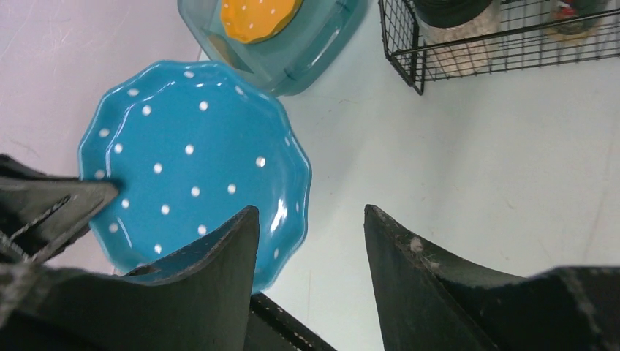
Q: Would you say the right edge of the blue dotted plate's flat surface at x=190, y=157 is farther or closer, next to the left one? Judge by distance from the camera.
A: closer
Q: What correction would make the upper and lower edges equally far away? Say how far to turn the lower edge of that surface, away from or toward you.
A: turn it toward me by 3°
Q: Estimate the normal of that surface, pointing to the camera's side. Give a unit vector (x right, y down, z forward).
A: (-0.18, 0.10, -0.98)
